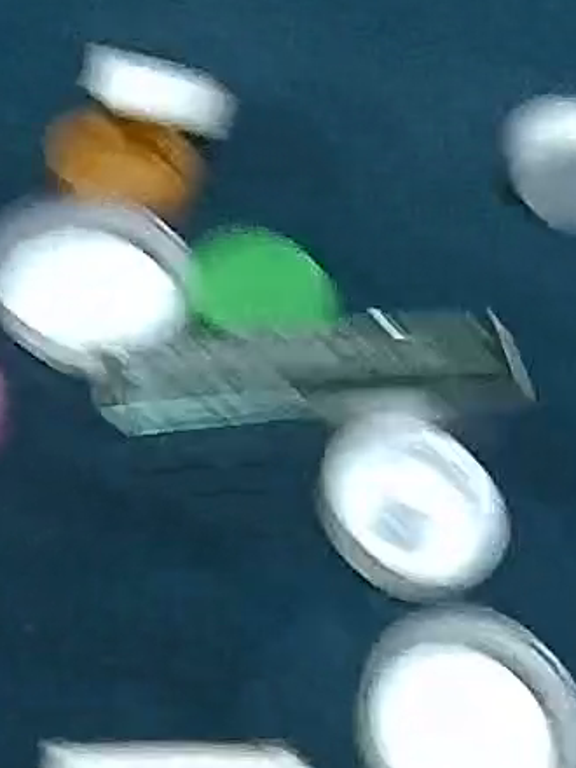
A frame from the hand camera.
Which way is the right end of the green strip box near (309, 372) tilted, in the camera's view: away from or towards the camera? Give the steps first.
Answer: Ends: right (528, 352); left (90, 405)
Axis, left to right (right, down, forward): (0.94, -0.15, 0.30)
Result: Away
